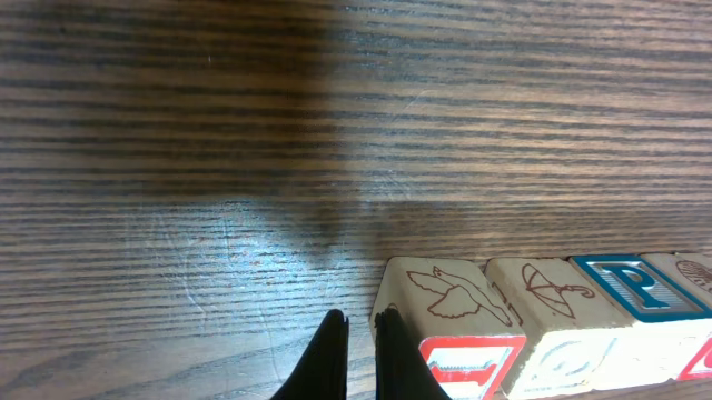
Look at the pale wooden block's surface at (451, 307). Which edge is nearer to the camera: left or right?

Left

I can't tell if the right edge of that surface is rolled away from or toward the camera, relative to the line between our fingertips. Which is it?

Away

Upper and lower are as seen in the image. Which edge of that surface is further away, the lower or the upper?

Upper

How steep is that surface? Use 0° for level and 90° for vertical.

87 degrees

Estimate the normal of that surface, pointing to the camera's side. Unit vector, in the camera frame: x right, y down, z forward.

(0.17, -0.84, -0.51)

